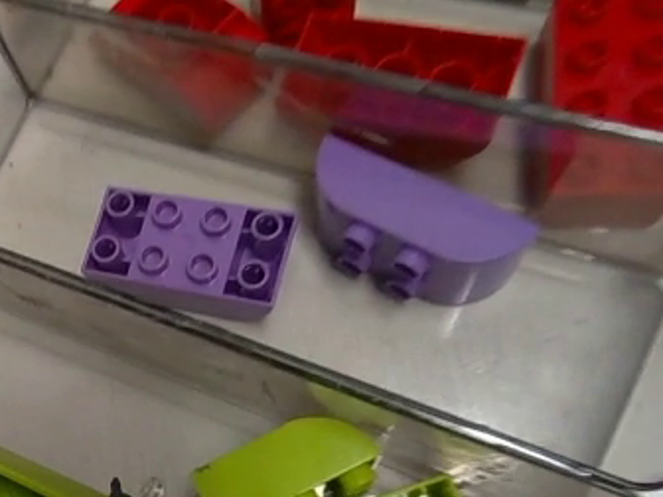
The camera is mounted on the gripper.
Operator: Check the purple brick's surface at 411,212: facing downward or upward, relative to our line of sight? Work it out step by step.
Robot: Normal (right, down, forward): [0.00, -0.41, -0.91]
Result: Up.
